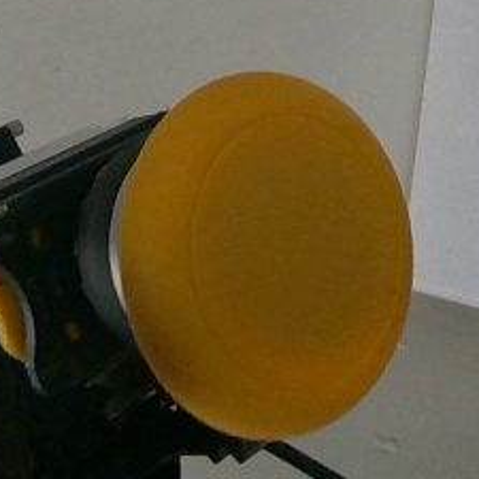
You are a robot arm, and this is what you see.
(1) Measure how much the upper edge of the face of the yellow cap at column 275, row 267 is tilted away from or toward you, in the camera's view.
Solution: 0 deg
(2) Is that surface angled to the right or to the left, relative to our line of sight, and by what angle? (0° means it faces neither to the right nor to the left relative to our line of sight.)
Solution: 22 deg right
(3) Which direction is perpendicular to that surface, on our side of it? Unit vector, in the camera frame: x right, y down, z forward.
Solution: (0.34, -0.02, -0.94)
